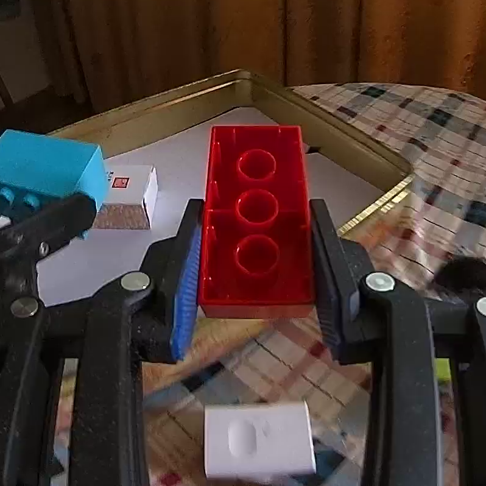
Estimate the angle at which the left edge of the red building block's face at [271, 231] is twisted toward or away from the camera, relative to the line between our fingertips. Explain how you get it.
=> Normal (right, down, forward): [-0.14, -0.34, -0.93]
Line between the fingertips: [1.00, 0.01, -0.02]
Result: 7° away.
